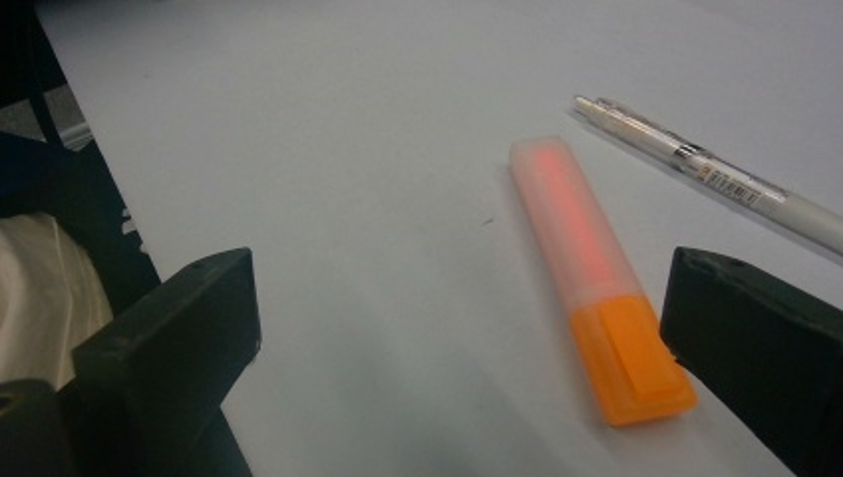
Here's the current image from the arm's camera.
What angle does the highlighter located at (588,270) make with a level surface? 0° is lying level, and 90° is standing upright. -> 1 degree.
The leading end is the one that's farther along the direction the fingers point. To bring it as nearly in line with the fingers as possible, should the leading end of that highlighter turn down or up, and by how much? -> Turn it 37 degrees down.
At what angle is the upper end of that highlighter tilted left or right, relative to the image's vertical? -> 22 degrees left.
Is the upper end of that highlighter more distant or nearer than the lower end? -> More distant.
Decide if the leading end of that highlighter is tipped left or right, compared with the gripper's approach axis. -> Left.
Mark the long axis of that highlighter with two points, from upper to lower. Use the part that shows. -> (534,136) and (649,422)
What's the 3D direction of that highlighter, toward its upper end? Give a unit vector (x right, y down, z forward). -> x=-0.13, y=-0.81, z=0.57
